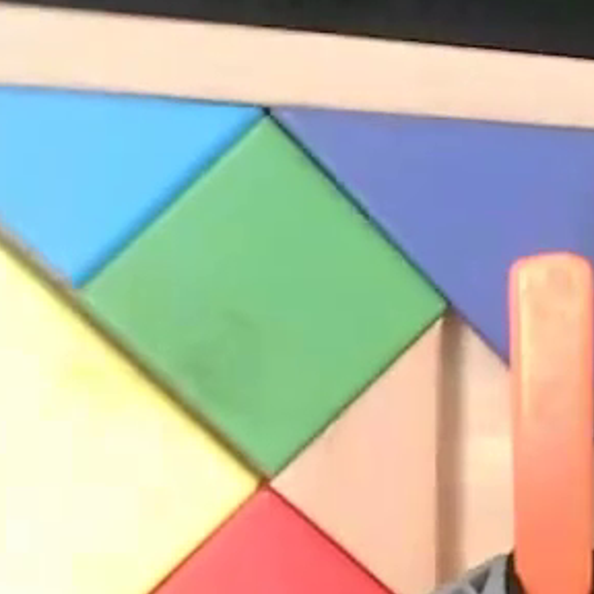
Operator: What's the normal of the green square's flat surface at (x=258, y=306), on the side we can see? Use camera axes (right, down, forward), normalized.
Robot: x=-0.03, y=0.01, z=-1.00
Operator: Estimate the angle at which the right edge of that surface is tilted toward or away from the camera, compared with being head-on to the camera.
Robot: 4 deg toward.
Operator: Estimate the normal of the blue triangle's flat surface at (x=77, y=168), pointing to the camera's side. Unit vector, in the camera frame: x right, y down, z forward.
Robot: x=-0.04, y=0.00, z=-1.00
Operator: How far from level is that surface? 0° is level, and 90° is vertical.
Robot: 3 deg.
